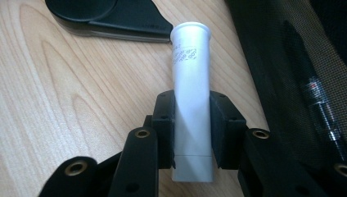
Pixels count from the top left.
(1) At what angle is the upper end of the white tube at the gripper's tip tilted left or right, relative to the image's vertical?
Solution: 0 degrees
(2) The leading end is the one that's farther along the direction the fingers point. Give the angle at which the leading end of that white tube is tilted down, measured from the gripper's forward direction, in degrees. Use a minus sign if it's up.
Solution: -62
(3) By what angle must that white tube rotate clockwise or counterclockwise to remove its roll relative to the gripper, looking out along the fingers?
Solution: Turn it 1 degree counterclockwise
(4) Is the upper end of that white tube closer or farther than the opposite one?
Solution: Farther
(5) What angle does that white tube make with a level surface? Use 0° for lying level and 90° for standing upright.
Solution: 11 degrees
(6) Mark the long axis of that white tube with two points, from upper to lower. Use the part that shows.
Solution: (192, 22) and (192, 181)
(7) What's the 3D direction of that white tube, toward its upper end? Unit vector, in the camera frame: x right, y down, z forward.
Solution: (0.02, -0.98, 0.18)
